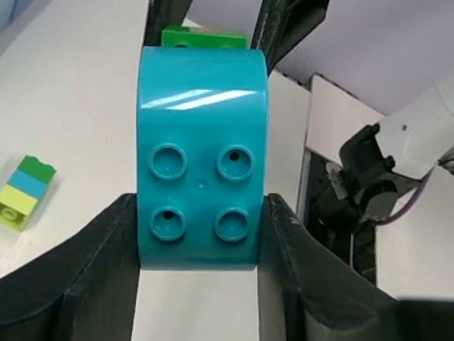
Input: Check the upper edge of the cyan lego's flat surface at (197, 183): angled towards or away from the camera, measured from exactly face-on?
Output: Towards the camera.
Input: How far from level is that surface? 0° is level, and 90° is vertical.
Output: 57 deg.
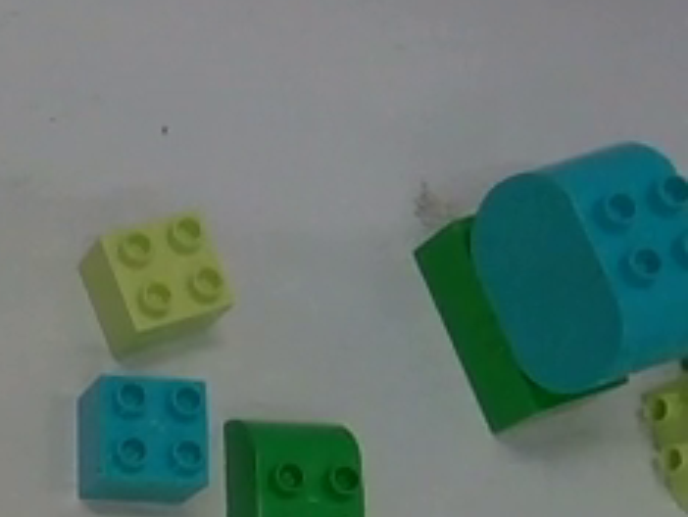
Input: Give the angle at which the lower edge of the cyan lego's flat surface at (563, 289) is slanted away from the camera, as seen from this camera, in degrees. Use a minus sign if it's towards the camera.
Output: 14
